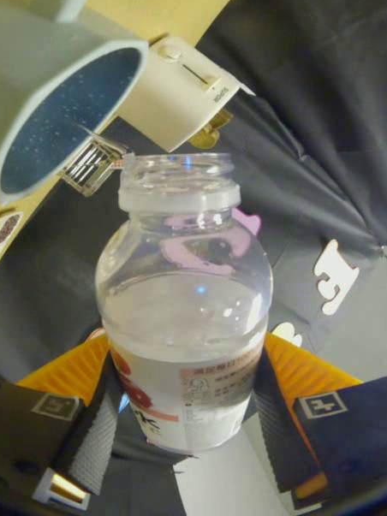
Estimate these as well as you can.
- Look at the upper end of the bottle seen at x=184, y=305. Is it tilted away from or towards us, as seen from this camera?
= Towards
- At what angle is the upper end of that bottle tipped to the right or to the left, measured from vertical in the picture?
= Left by 3 degrees
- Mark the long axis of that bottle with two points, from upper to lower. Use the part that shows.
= x=178, y=152 and x=195, y=452
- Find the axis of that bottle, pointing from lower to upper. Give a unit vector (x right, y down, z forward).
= [-0.03, -0.98, -0.18]
